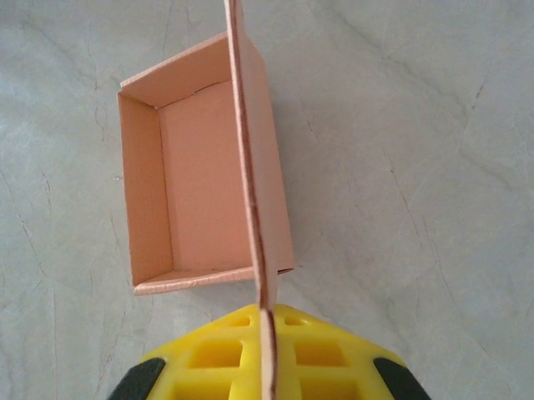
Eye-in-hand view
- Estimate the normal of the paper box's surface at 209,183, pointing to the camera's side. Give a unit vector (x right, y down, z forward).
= [-0.26, -0.10, -0.96]
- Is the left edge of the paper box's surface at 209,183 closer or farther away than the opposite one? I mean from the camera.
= farther away
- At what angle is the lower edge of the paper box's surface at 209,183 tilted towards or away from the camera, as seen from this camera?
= 9° towards
